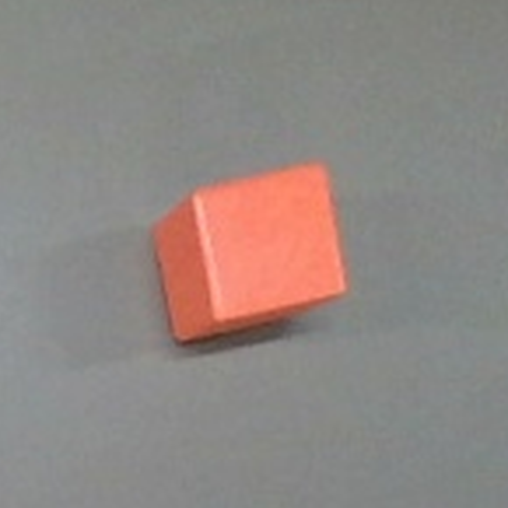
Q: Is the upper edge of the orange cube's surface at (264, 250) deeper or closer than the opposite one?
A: Deeper.
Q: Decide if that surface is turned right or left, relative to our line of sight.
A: Right.
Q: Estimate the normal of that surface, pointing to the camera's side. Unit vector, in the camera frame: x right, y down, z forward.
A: [0.35, -0.18, -0.92]
